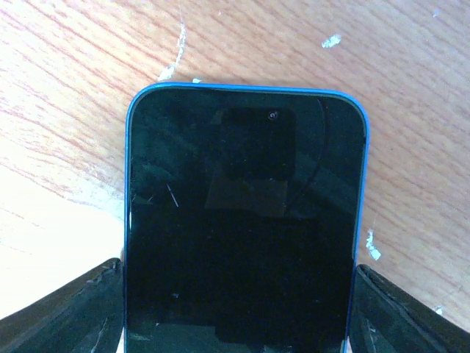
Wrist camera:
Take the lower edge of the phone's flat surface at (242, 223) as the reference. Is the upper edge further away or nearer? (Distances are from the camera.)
Nearer
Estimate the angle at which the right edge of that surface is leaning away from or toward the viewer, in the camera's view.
3° away
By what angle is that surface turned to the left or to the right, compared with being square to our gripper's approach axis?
3° right
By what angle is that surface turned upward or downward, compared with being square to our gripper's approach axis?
22° up
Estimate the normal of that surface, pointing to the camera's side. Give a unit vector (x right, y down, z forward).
x=0.02, y=0.10, z=-0.99
